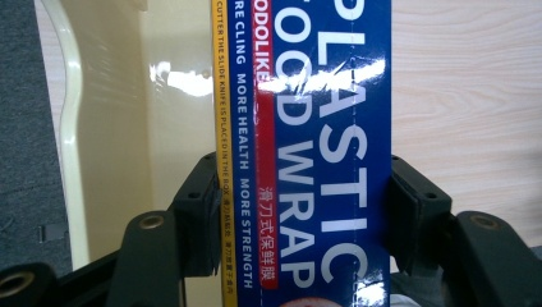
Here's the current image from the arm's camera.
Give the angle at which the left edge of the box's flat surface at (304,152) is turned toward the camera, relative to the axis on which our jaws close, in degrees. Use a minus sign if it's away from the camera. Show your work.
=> Normal (right, down, forward): x=0.10, y=0.05, z=-0.99
Line between the fingertips: x=1.00, y=0.00, z=0.00
Result: 6
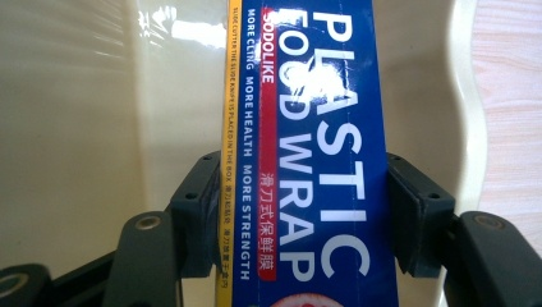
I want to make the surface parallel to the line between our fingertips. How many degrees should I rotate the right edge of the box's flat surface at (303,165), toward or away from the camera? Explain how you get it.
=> Normal (right, down, forward): x=0.07, y=-0.19, z=-0.98
Line between the fingertips: x=1.00, y=0.00, z=0.00
Result: Turn it 4 degrees toward the camera
